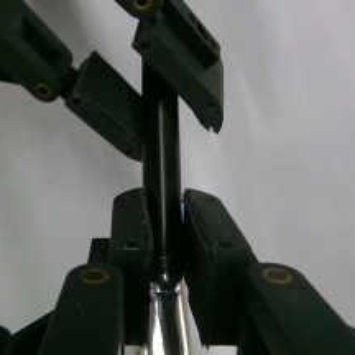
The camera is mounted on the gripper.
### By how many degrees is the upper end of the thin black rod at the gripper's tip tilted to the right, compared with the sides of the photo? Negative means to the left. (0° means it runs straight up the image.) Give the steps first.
Ends: upper <157, 62>; lower <168, 285>
Result: -3

